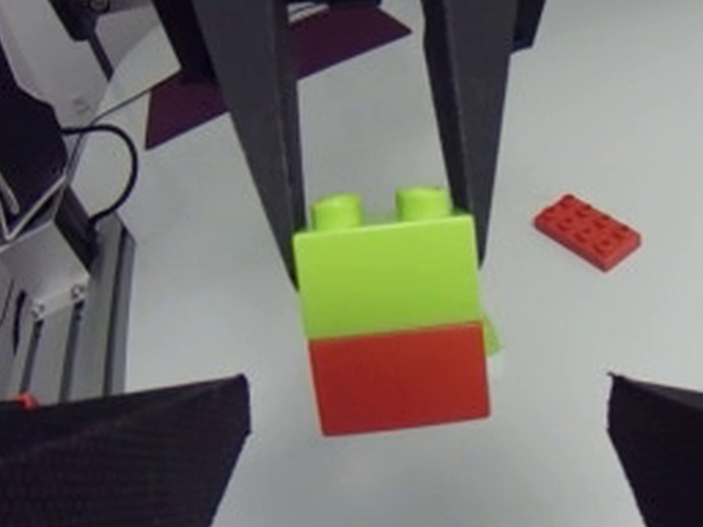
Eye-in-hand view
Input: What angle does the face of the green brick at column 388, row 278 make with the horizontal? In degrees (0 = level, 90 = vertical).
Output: 54 degrees
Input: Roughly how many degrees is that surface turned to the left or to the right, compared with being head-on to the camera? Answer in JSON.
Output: {"direction": "left", "degrees": 1}
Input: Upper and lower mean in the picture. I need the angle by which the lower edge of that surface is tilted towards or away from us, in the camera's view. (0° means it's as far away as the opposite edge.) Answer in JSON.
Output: {"direction": "away", "degrees": 5}
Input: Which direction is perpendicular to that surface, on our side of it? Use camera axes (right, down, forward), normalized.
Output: [-0.07, 0.06, -1.00]
